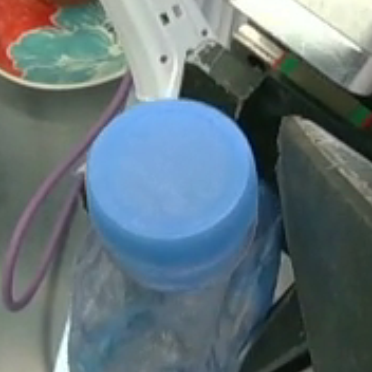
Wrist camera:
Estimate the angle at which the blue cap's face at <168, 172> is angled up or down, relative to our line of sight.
25 degrees up.

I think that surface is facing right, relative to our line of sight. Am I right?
Nope.

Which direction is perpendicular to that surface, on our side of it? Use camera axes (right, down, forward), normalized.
[-0.11, -0.40, -0.91]

